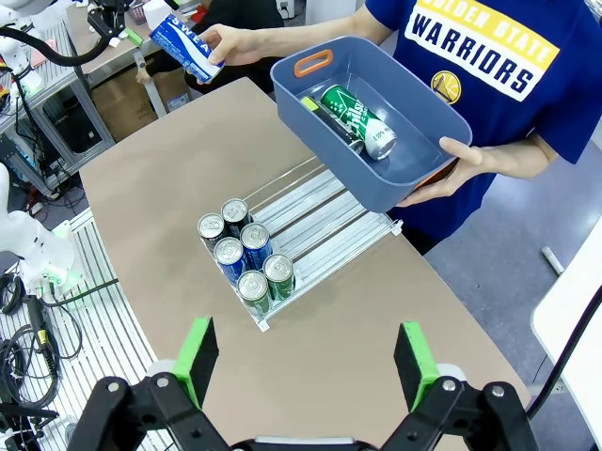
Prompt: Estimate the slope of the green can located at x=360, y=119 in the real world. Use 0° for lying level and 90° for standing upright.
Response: 6 degrees

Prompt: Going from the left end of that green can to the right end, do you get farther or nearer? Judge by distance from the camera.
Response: Nearer

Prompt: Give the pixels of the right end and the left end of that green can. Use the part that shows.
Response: x=391, y=151 and x=327, y=88

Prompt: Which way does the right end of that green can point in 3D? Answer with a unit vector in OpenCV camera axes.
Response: (0.61, 0.75, -0.25)

